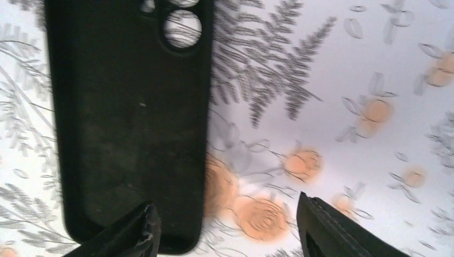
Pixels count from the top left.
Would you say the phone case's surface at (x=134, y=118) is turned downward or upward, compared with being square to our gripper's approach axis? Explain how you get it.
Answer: Normal (right, down, forward): x=-0.07, y=0.22, z=-0.97
Fingers: x=0.03, y=-0.42, z=0.91
Result: upward
